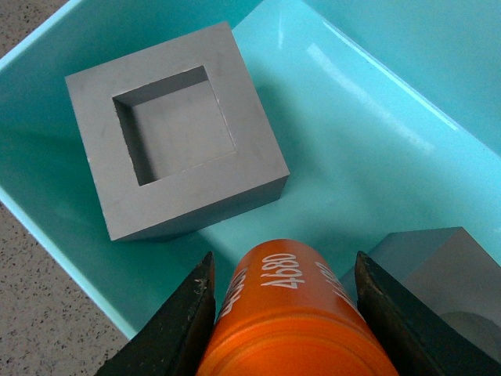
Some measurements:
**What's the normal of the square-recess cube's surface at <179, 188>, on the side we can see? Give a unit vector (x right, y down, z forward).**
[0.00, -0.20, -0.98]

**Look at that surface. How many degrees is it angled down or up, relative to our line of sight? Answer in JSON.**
{"direction": "up", "degrees": 12}

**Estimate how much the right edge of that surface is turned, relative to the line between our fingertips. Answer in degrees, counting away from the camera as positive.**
-1

